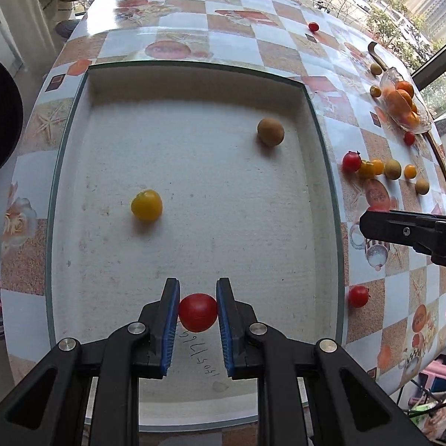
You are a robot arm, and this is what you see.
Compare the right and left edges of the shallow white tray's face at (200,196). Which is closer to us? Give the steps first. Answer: Normal (right, down, forward): [0.24, -0.19, -0.95]
Result: The left edge.
